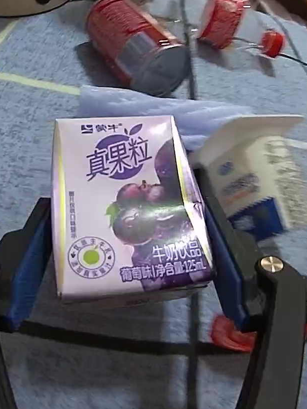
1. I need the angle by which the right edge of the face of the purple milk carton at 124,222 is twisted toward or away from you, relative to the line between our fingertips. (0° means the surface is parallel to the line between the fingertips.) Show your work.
Normal (right, down, forward): (0.17, -0.42, -0.89)
Line between the fingertips: (0.99, -0.01, 0.10)
Result: away by 5°
